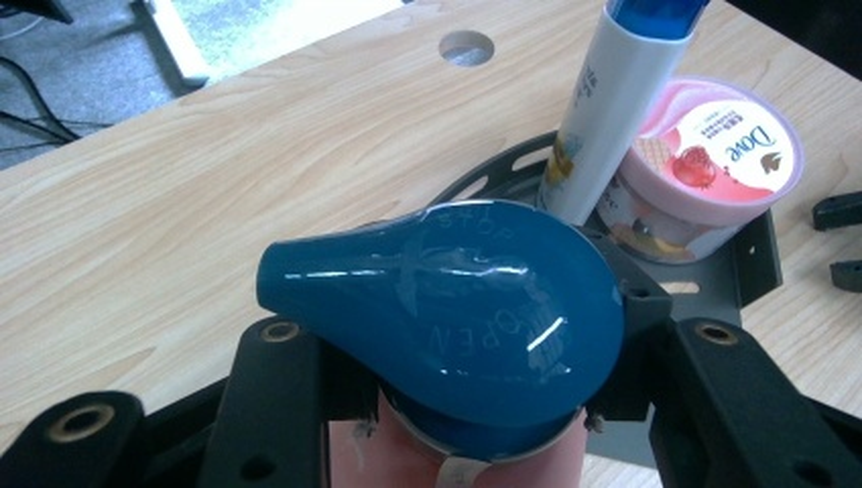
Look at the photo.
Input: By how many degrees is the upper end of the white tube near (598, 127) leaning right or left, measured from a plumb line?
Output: 1 degree left
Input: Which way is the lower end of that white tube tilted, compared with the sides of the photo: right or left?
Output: Left
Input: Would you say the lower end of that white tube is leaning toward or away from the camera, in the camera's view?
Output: Away
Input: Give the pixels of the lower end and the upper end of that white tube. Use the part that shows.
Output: (559, 219) and (643, 21)
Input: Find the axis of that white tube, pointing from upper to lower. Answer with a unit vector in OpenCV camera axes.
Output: x=0.01, y=0.51, z=0.86
